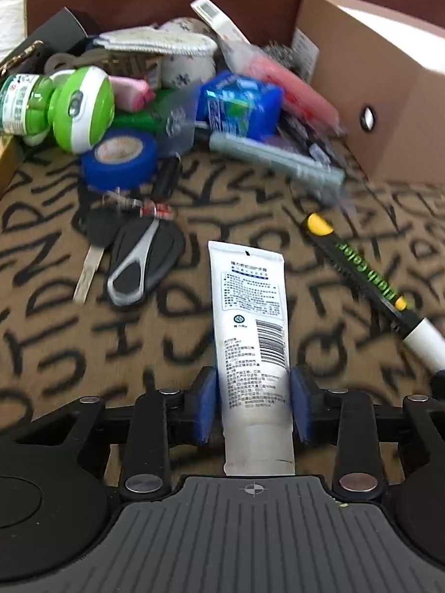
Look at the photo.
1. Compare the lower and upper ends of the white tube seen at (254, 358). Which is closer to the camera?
Lower.
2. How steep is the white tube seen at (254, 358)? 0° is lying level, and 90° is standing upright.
11°.
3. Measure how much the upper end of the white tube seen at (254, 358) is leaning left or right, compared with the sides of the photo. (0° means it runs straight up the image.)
3° left.
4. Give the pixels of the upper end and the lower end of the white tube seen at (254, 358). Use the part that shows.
(248, 238) and (260, 478)
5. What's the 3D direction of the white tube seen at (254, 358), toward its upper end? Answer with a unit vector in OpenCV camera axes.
x=-0.02, y=-0.91, z=0.41
